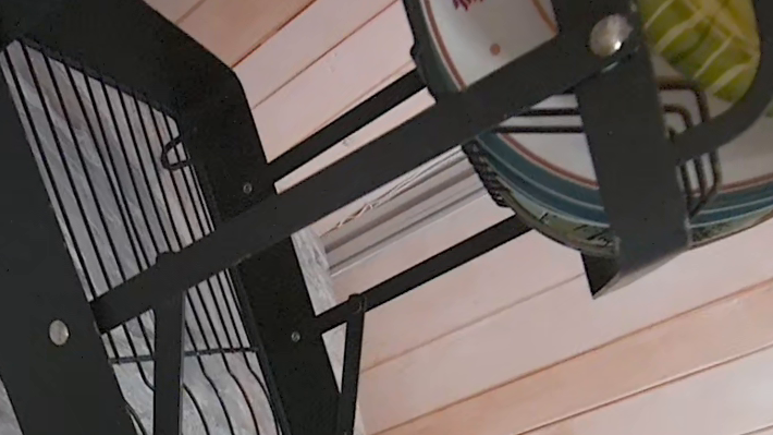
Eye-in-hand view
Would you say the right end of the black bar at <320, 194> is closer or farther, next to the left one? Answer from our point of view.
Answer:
Closer
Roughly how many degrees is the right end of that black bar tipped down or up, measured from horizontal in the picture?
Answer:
29° up
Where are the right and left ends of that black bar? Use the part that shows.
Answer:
<601, 39> and <94, 319>
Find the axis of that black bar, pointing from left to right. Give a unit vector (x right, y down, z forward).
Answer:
(0.92, -0.36, -0.17)
